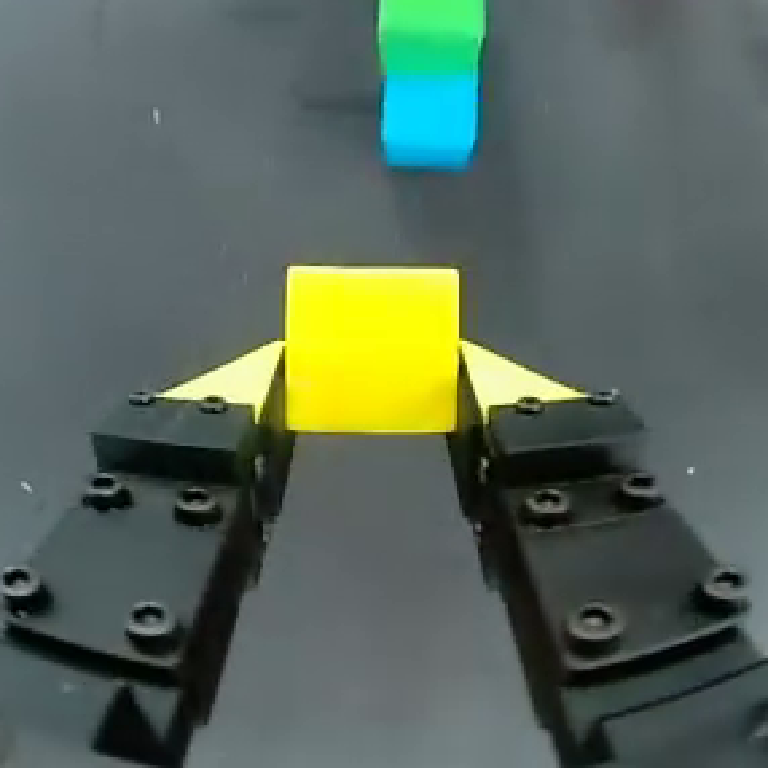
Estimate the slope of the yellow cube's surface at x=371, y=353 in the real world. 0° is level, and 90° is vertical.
6 degrees.
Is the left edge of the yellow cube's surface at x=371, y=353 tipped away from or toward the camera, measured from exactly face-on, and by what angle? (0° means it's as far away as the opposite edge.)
Toward by 2 degrees.
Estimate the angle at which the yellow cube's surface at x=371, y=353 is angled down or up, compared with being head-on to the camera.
Down by 1 degree.
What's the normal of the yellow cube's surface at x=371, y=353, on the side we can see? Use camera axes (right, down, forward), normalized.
x=0.06, y=0.08, z=-1.00
